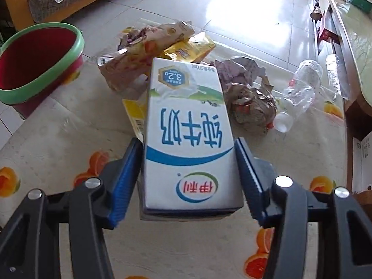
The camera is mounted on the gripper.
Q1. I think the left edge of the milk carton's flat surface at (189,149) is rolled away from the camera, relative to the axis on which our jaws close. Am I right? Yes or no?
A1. No

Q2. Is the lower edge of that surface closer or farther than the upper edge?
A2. Closer

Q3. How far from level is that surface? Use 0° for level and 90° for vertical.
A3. 6°

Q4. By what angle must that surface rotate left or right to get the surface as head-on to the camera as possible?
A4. Turn it 13° left

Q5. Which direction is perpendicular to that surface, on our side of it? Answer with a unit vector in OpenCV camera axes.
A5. [0.19, -0.45, -0.87]

